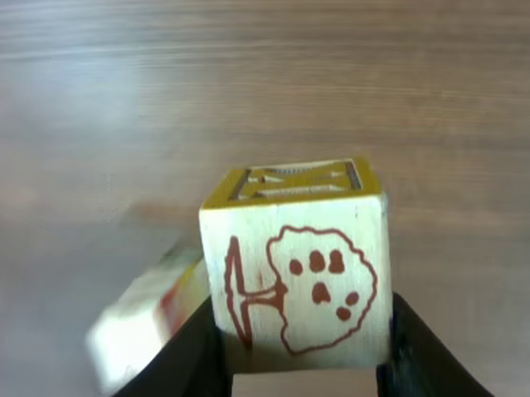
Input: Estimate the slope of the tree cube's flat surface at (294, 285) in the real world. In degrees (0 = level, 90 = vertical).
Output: 4°
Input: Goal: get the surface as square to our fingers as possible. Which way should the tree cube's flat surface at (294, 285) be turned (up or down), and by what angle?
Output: Turn it down by 18°
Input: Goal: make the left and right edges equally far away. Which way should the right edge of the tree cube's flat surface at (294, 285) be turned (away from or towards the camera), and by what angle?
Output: Turn it away from the camera by 3°
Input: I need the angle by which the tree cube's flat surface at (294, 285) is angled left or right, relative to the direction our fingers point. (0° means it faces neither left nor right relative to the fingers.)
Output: Left by 1°
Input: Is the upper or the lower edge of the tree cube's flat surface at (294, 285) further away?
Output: The lower edge
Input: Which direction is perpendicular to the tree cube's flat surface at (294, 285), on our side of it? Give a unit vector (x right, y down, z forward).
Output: (-0.11, 0.22, -0.97)
